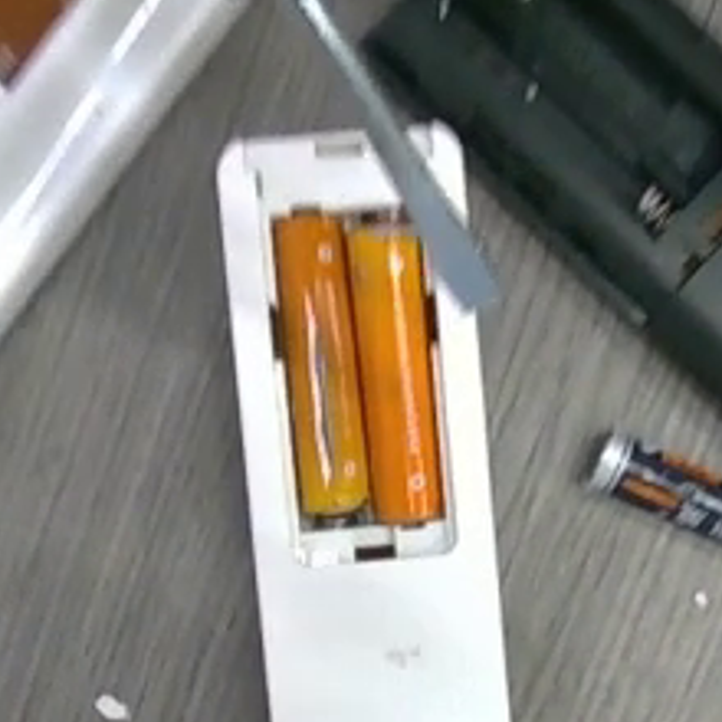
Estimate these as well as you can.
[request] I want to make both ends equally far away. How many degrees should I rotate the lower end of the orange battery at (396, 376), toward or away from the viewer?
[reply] Turn it away from the viewer by 2°.
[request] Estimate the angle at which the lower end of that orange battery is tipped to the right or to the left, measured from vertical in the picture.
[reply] Right by 5°.
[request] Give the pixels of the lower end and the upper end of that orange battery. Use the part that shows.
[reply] (409, 524) and (383, 222)
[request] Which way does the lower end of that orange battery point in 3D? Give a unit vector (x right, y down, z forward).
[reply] (0.09, 0.99, -0.05)
